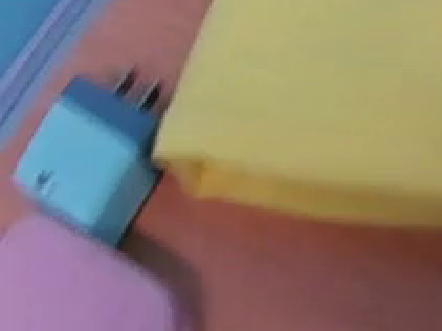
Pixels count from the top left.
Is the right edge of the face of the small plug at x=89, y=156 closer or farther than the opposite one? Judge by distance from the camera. Closer
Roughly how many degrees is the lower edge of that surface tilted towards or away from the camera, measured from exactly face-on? Towards the camera by 39°
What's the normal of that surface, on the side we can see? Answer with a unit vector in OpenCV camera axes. (-0.23, -0.58, -0.78)
